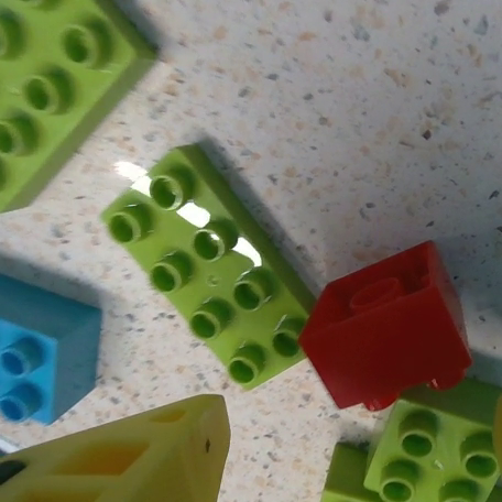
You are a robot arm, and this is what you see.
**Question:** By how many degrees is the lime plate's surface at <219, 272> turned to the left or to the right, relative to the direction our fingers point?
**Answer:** 7 degrees left.

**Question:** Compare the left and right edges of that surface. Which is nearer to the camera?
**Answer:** Right.

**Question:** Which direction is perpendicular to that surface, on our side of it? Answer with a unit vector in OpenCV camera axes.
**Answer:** x=-0.34, y=0.28, z=-0.90

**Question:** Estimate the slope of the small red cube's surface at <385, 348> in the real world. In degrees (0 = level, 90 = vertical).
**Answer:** 1 degree.

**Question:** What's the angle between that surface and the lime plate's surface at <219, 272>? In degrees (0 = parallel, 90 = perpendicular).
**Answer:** 3 degrees.

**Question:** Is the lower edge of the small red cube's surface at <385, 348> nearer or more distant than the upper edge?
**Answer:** More distant.

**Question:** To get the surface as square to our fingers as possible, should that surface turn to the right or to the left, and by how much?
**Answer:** Turn it 9 degrees right.

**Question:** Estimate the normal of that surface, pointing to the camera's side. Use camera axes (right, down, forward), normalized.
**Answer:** x=-0.38, y=0.29, z=-0.88

